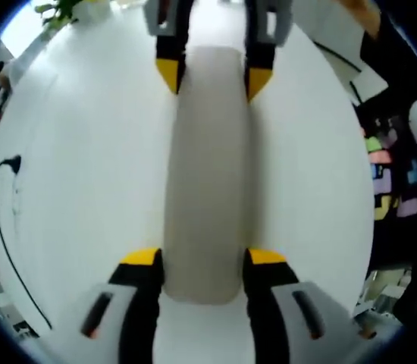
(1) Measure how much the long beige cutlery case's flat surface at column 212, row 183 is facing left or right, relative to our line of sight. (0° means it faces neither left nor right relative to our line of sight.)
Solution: 3° right
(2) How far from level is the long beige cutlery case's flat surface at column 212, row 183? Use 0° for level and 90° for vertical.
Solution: 3°
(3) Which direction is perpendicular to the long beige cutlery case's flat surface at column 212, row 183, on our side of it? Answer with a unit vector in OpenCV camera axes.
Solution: x=0.03, y=-0.10, z=-0.99
